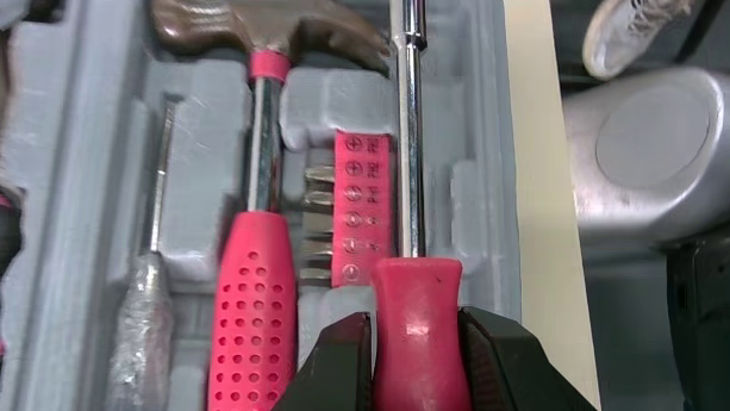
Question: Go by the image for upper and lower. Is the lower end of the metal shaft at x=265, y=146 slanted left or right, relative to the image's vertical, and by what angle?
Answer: Left by 2 degrees

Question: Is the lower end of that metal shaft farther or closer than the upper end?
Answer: Closer

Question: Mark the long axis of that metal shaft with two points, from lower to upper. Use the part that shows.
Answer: x=263, y=211 and x=267, y=77

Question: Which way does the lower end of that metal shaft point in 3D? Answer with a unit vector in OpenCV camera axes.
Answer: x=0.02, y=0.93, z=-0.37

